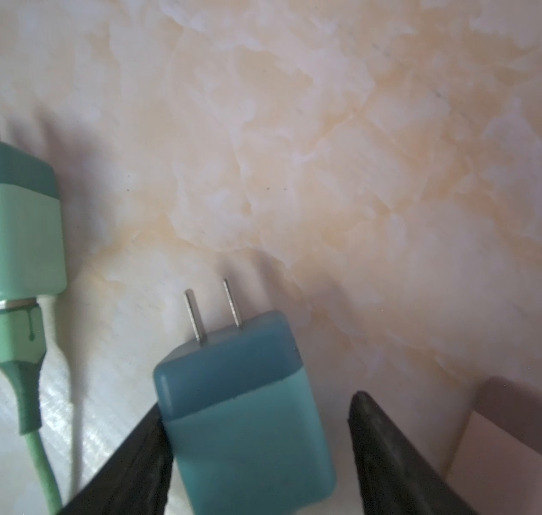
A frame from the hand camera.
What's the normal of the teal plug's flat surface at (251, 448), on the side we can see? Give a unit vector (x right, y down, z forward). [0.07, -0.04, -1.00]
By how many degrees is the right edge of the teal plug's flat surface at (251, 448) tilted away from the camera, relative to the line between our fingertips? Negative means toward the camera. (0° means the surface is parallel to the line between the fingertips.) 2
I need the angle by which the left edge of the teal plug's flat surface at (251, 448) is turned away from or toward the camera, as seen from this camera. Toward by 1°
